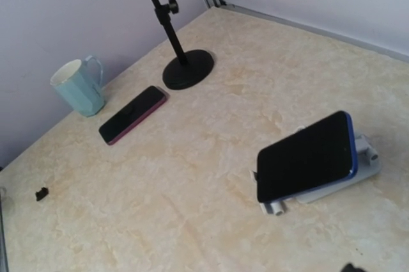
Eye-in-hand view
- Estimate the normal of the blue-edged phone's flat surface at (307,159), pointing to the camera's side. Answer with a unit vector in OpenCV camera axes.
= x=-0.87, y=-0.27, z=-0.41
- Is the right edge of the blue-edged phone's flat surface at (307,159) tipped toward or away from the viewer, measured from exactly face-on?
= toward
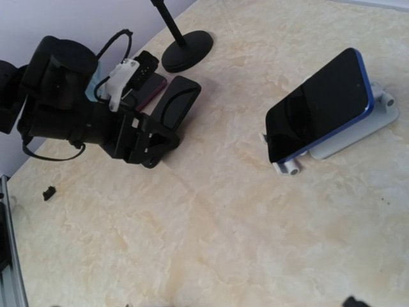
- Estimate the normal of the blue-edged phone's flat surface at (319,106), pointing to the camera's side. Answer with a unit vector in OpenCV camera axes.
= x=-0.91, y=-0.18, z=-0.39
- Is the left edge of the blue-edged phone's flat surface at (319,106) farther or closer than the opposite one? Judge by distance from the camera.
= farther
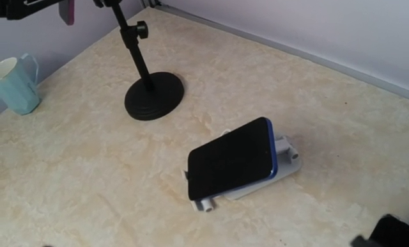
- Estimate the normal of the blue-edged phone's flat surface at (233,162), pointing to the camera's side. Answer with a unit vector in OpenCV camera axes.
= x=-0.77, y=-0.27, z=-0.57
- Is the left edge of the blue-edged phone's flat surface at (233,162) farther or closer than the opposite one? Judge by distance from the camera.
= farther
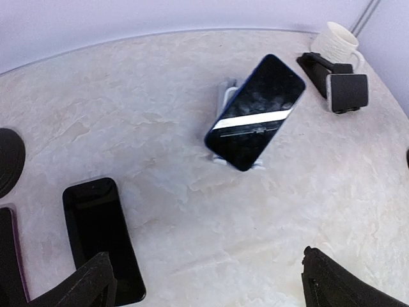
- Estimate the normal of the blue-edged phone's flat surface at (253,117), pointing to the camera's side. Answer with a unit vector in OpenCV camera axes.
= x=0.06, y=0.20, z=-0.98
